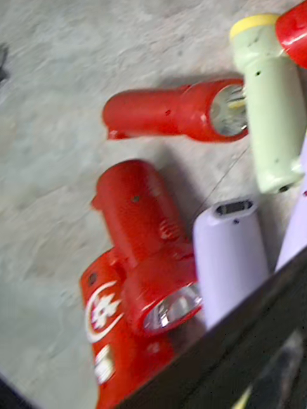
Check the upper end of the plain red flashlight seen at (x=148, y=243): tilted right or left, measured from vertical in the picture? Left.
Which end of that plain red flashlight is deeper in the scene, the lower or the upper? Upper.
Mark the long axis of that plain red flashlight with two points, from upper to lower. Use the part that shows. (x=122, y=161) and (x=175, y=327)
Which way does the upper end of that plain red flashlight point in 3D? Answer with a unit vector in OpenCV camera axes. [-0.29, -0.74, 0.61]
